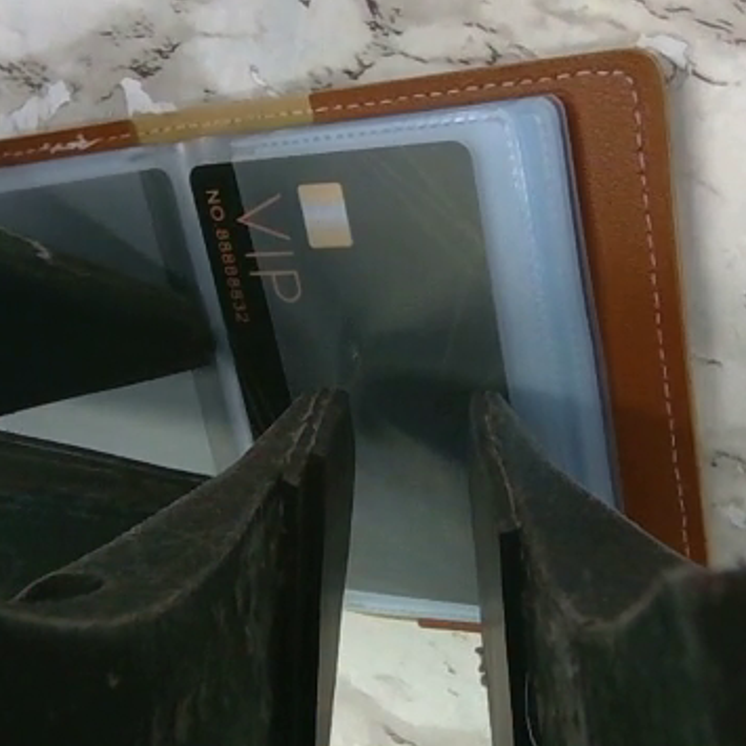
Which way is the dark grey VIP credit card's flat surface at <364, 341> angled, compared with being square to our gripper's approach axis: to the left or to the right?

to the left

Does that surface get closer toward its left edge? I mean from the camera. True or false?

false

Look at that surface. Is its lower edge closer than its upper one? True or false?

false

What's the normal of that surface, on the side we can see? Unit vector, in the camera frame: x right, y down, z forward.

(-0.45, 0.41, -0.80)

